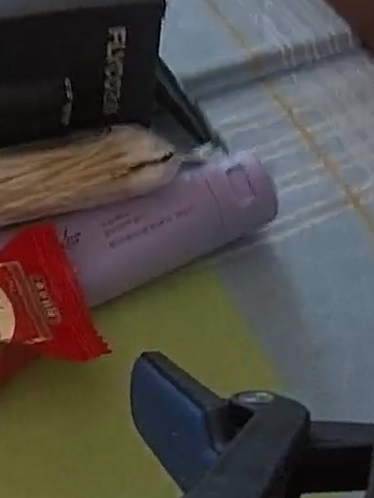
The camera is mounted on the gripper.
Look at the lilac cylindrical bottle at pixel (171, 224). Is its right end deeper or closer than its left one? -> deeper
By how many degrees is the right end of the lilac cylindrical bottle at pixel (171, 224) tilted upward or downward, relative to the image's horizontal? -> 26 deg up
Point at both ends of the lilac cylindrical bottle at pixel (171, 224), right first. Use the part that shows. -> (269, 176) and (72, 271)
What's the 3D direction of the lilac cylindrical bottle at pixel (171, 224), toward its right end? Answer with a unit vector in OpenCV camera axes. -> x=0.88, y=-0.42, z=0.20
